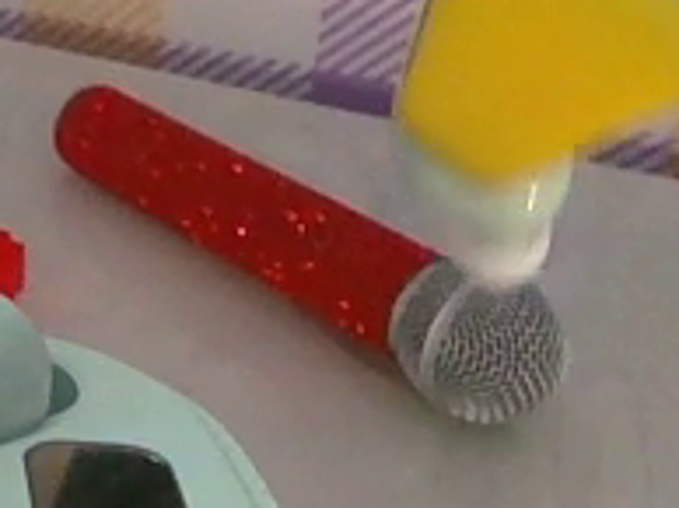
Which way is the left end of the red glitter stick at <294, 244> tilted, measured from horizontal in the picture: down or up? up
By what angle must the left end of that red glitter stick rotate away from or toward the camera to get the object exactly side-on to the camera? turn it 40° toward the camera
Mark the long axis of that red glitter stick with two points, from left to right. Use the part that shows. <63, 106> and <548, 396>
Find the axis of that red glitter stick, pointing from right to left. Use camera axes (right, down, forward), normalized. [-0.69, -0.41, 0.60]
